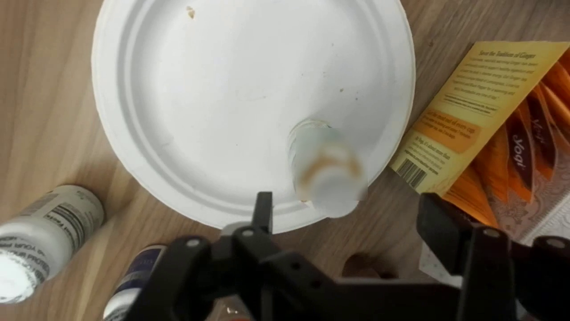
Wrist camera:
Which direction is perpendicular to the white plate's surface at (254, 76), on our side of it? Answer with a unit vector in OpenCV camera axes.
[0.08, 0.34, -0.94]
